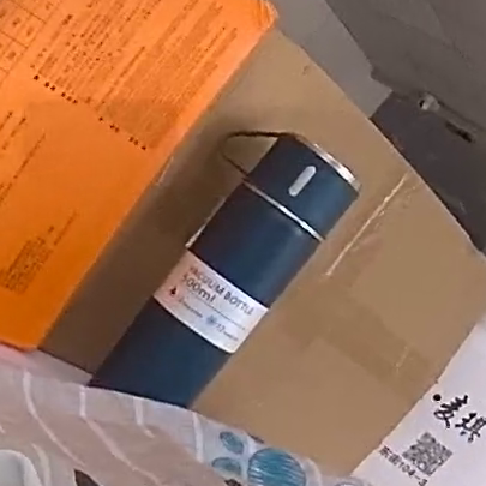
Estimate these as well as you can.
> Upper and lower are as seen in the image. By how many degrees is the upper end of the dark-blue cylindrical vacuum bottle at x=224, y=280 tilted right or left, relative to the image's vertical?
39° right
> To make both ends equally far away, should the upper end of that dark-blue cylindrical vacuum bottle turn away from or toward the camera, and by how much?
Turn it 4° away from the camera
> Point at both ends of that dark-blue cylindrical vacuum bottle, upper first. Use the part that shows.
x=328, y=154 and x=123, y=409
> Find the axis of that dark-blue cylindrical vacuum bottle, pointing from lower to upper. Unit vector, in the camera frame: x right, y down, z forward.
x=0.62, y=-0.79, z=-0.02
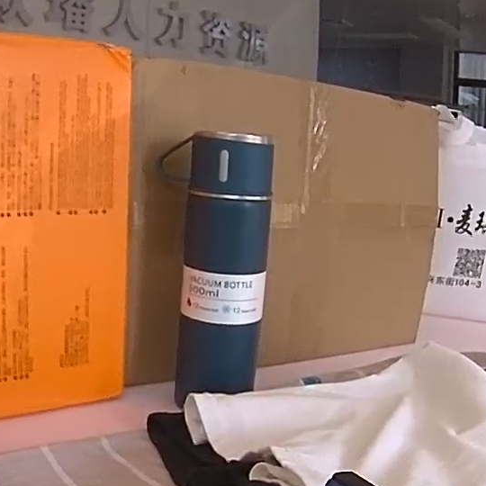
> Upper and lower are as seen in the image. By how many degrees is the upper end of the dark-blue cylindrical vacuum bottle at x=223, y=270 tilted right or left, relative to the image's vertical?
5° right
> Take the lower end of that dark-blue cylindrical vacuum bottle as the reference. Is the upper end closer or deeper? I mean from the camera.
Closer
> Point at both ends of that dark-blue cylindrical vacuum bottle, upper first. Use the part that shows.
x=232, y=132 and x=210, y=408
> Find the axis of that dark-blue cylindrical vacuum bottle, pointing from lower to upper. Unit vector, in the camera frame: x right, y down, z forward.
x=0.08, y=-0.99, z=-0.15
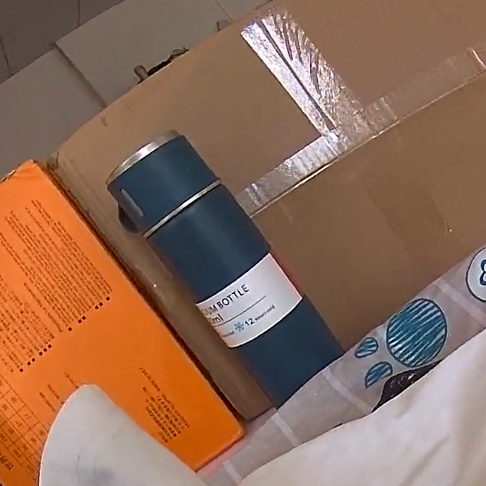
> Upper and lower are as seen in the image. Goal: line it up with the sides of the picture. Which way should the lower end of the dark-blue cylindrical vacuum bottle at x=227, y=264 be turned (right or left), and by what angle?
Turn it 35° left
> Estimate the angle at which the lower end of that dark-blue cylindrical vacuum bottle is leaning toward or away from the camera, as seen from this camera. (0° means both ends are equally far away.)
6° away from the camera
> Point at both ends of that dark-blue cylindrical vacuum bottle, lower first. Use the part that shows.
x=309, y=384 and x=141, y=147
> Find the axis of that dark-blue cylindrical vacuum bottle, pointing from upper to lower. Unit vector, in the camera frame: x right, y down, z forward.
x=0.57, y=0.82, z=0.08
